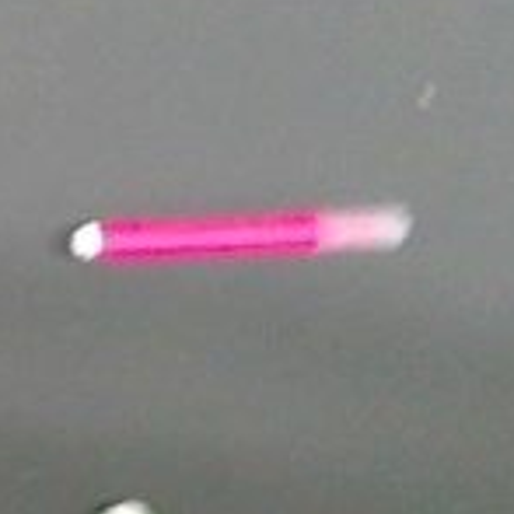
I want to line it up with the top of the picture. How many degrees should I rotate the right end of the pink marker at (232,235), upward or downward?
turn it 3° downward

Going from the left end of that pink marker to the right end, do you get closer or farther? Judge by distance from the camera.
farther

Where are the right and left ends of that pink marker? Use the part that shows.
(411,226) and (67,243)

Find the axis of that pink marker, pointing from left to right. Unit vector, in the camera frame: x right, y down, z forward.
[0.94, -0.06, 0.35]

